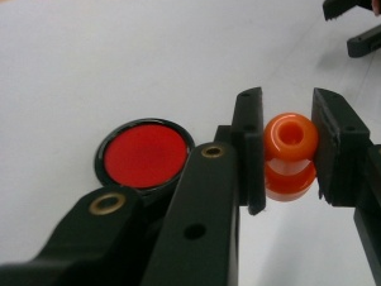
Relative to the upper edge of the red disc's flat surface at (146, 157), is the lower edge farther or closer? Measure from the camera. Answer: closer
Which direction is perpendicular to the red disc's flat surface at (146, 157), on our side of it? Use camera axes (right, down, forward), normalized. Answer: (-0.05, -0.60, -0.80)
